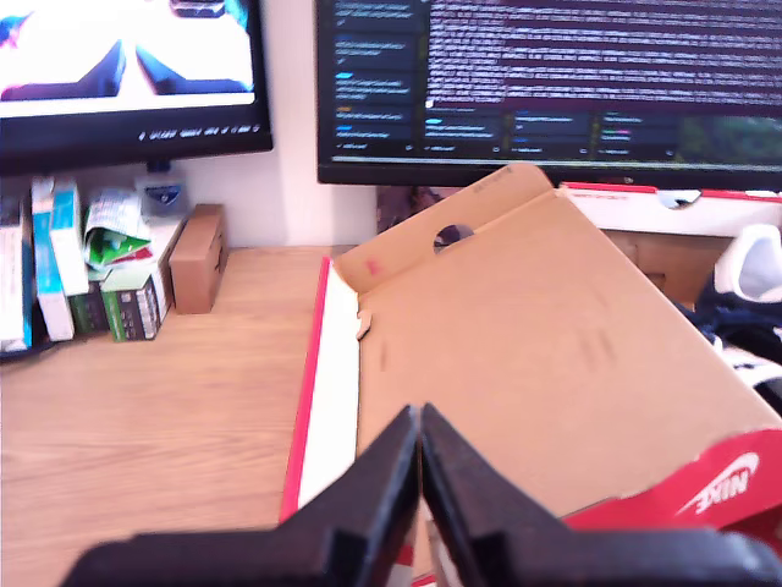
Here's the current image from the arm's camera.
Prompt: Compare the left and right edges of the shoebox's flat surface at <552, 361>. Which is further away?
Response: left

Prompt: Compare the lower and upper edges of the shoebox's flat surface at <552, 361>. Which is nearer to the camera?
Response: lower

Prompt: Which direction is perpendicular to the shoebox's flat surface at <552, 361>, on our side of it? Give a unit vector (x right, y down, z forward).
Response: (-0.51, -0.72, -0.46)

